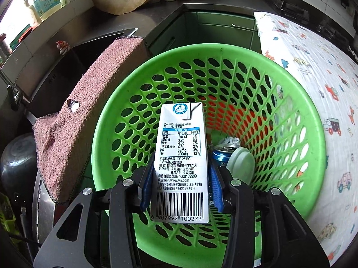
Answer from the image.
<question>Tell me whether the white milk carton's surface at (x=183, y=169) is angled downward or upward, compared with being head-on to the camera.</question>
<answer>Up</answer>
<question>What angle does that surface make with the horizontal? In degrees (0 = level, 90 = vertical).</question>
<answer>3°</answer>
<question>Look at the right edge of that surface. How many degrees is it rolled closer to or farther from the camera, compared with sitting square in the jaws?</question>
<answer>5° closer</answer>
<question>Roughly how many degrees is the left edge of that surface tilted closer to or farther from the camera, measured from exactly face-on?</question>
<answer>3° farther</answer>
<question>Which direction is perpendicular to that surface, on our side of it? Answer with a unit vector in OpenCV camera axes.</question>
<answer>[-0.08, -0.44, -0.89]</answer>
